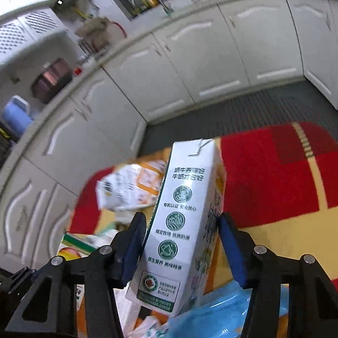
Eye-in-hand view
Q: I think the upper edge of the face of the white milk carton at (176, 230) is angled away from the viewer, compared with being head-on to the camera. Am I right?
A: yes
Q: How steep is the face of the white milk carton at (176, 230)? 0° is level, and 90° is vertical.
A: 13 degrees
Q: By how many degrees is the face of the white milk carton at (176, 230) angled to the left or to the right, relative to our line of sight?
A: 21 degrees left
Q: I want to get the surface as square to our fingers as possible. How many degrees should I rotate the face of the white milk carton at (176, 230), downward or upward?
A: turn it 42 degrees down
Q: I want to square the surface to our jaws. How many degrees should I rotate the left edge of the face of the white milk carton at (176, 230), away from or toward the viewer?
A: turn it 20 degrees toward the viewer
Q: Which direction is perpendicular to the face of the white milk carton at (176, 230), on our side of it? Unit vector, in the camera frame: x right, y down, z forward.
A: [-0.38, -0.45, -0.81]
